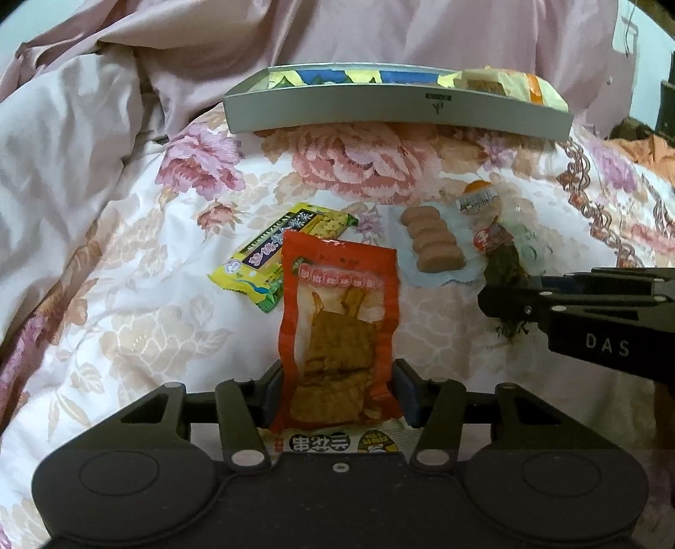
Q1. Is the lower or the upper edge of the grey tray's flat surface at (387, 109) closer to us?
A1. Upper.

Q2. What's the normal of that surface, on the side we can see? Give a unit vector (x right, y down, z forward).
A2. (0.06, 0.77, -0.64)

